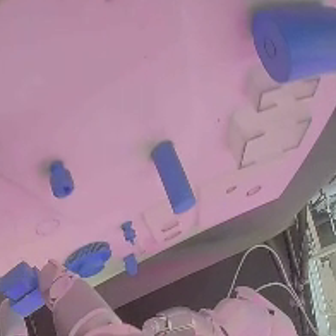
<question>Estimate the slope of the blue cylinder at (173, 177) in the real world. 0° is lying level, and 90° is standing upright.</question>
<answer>88°</answer>
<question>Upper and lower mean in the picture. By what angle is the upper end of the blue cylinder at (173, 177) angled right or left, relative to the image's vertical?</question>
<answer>22° left</answer>
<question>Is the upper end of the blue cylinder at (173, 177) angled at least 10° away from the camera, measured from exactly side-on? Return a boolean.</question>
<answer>true</answer>
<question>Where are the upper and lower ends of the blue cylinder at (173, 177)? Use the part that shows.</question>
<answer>(159, 144) and (186, 211)</answer>
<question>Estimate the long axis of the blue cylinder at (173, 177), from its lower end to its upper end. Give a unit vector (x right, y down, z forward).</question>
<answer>x=-0.39, y=-0.78, z=0.49</answer>
